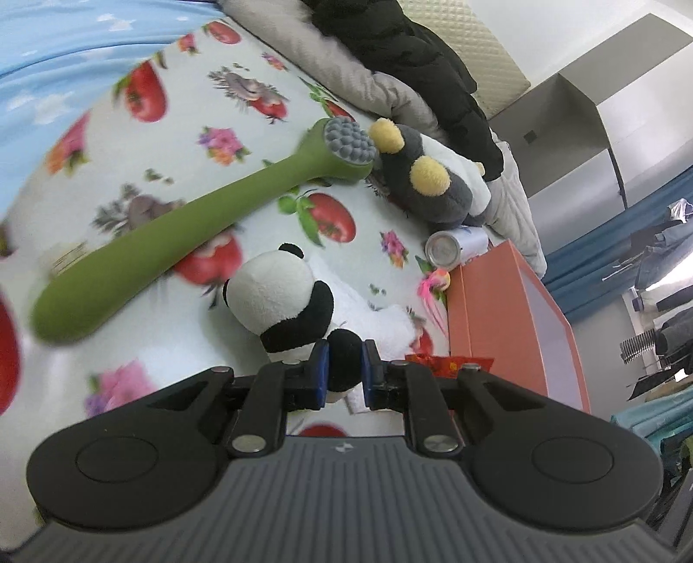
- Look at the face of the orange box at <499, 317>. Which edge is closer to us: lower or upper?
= Lower.
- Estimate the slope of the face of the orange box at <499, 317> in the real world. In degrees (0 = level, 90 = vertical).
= 89 degrees.
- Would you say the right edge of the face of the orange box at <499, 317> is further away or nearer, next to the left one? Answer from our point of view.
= Nearer.
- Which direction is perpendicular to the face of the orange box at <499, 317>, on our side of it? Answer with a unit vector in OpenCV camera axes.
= (-0.73, -0.54, -0.42)
